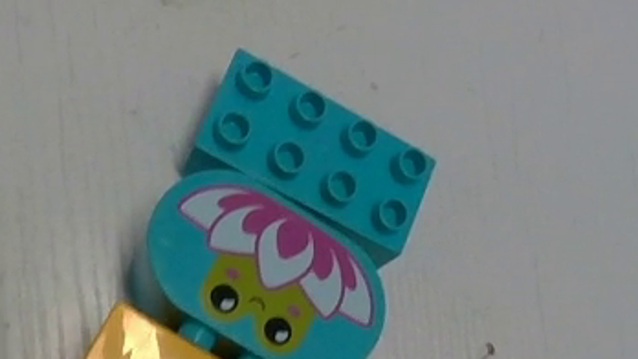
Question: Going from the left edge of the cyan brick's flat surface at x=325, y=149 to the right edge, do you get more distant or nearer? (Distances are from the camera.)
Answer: more distant

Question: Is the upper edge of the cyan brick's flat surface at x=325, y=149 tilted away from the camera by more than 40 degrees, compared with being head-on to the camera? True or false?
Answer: false

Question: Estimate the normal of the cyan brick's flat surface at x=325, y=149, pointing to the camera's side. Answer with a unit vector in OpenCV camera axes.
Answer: x=0.35, y=-0.36, z=-0.86

